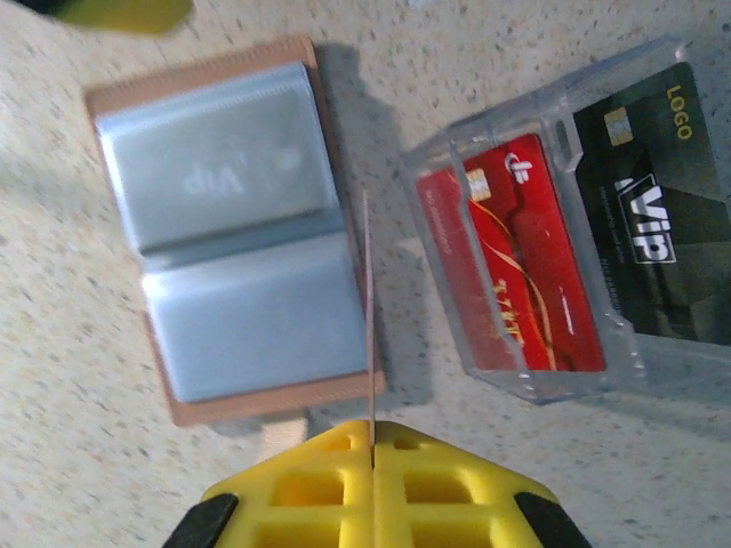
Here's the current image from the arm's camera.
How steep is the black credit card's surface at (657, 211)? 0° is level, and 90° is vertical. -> 61 degrees
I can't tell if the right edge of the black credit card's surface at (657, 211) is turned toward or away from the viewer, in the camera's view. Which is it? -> toward the viewer
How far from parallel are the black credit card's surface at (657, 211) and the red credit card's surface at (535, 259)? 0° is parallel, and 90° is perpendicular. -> 22 degrees
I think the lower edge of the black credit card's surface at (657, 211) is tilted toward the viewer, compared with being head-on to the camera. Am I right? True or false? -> false
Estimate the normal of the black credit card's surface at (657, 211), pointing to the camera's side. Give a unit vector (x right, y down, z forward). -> (-0.88, 0.29, -0.37)
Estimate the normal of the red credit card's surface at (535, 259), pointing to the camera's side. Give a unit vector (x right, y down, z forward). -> (-0.66, 0.30, -0.68)
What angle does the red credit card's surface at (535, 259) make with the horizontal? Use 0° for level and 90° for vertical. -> 40 degrees
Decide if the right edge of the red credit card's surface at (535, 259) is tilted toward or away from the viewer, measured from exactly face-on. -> toward the viewer
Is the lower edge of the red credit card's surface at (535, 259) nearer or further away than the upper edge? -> further away
